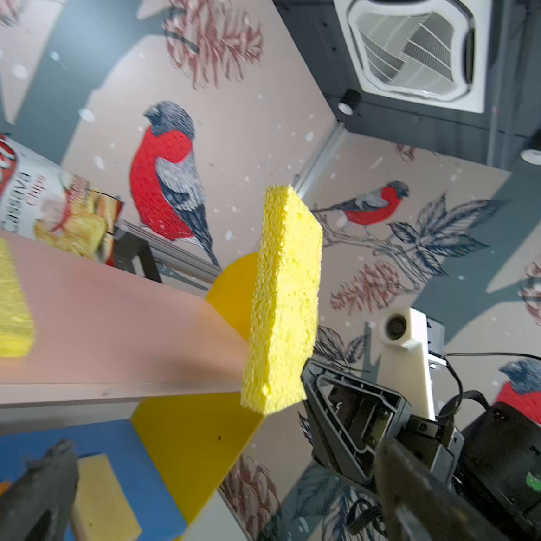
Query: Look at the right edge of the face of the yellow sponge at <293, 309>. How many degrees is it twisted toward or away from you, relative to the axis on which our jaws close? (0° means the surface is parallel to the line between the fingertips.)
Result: Away from me by 56 degrees
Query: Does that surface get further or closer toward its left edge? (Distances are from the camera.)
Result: Closer
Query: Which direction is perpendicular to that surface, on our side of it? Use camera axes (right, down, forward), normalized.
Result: [0.90, 0.02, -0.43]
